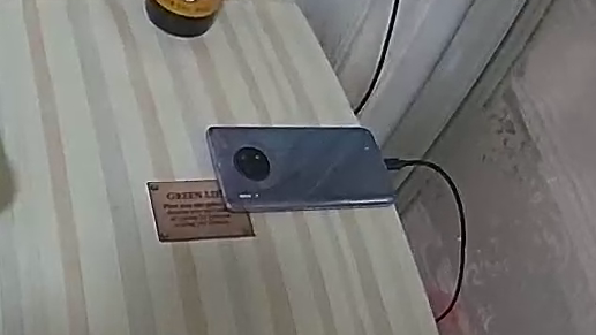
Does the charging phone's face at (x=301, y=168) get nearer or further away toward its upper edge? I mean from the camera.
Further away
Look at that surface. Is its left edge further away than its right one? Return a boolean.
False
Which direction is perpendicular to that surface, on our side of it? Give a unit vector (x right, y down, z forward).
x=0.40, y=-0.58, z=-0.71
